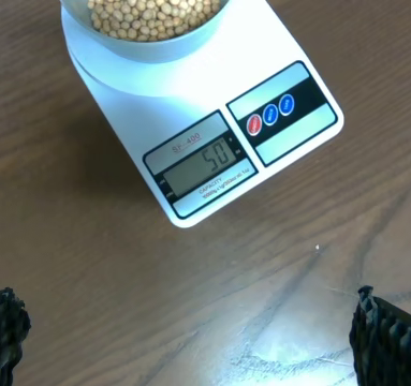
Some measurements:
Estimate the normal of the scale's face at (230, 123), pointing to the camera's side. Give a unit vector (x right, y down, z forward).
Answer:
[0.07, -0.06, -1.00]
